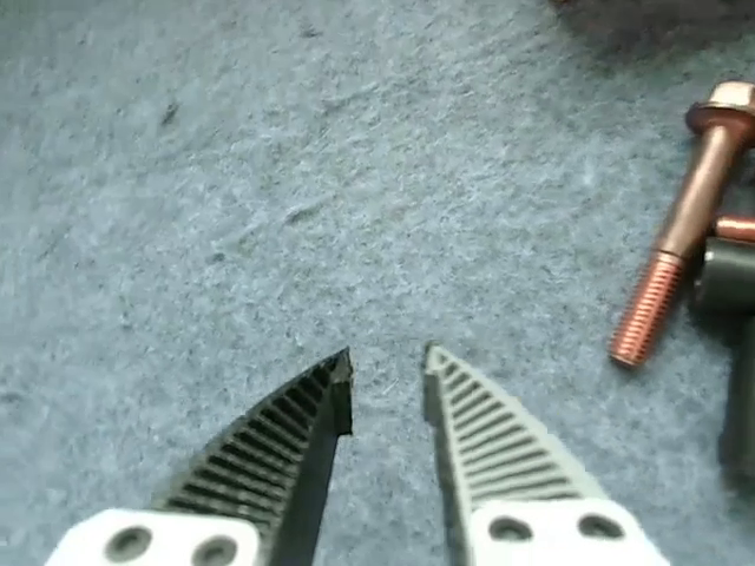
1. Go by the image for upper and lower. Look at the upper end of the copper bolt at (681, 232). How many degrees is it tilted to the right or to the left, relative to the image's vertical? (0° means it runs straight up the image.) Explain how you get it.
Ends: upper (743, 82); lower (625, 365)
Result: To the right by 23°.
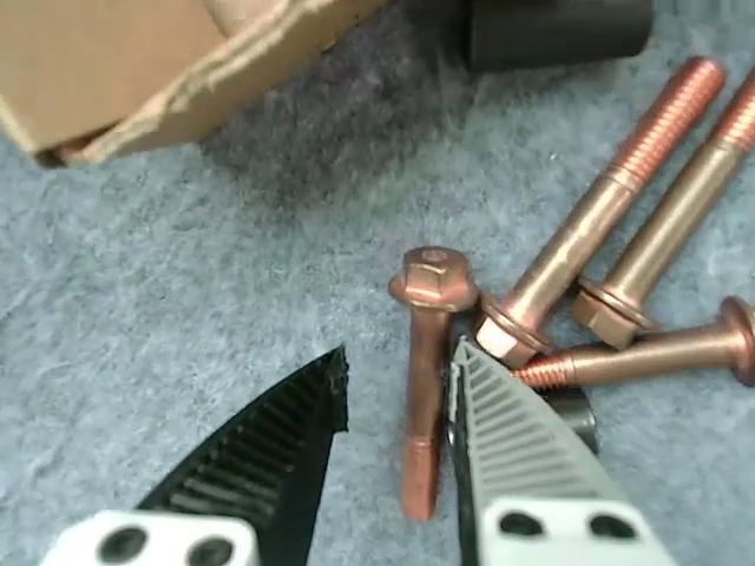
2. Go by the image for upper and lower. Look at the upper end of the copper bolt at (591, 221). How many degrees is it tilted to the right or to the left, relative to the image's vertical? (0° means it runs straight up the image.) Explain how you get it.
Ends: upper (713, 61); lower (489, 353)
Result: To the right by 37°.
